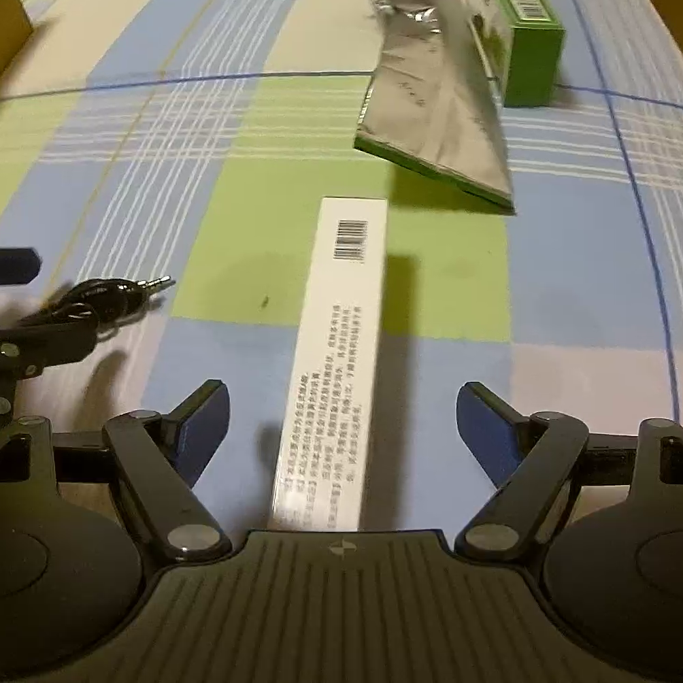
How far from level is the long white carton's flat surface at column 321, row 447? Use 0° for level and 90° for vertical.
6 degrees
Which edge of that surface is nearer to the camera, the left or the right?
the right edge
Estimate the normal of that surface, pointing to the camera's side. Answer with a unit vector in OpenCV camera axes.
(-0.12, -0.29, -0.95)
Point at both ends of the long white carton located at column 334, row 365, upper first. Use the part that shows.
column 358, row 195 and column 309, row 534
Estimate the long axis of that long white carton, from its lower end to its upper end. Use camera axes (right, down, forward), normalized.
(0.13, -0.93, 0.34)
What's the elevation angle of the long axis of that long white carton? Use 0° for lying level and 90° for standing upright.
2 degrees
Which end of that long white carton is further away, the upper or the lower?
the upper end
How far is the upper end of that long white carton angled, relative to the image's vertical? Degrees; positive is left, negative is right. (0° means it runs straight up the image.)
-8
